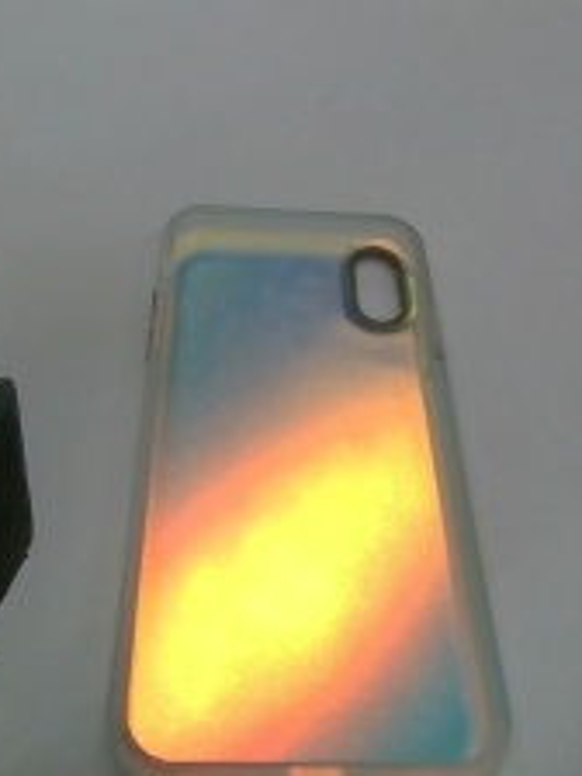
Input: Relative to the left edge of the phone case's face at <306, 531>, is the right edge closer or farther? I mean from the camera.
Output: farther
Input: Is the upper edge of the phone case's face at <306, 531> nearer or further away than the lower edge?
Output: further away
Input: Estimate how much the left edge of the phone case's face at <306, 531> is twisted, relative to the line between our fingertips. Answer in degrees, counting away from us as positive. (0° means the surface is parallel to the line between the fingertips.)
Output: -7
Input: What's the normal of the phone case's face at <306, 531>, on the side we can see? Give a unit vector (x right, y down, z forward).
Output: [0.12, -0.57, -0.81]
